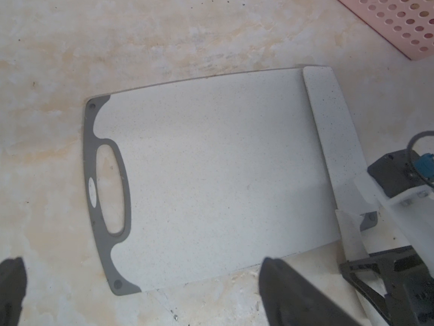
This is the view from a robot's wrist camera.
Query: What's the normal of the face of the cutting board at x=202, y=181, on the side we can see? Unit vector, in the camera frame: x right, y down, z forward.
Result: [0.44, -0.10, -0.89]
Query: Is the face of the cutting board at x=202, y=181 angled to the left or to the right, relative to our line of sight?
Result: right
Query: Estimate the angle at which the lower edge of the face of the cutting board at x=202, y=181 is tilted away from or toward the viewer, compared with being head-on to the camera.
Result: toward by 2 degrees
